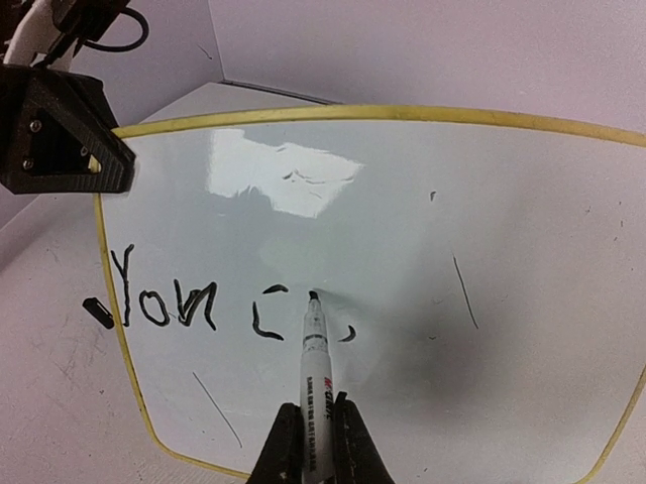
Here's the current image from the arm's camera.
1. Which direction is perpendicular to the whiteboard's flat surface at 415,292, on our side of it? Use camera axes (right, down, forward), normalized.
(-0.18, 0.25, -0.95)
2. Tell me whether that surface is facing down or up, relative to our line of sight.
Down.
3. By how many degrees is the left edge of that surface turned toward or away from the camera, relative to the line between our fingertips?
Away from the camera by 11°.
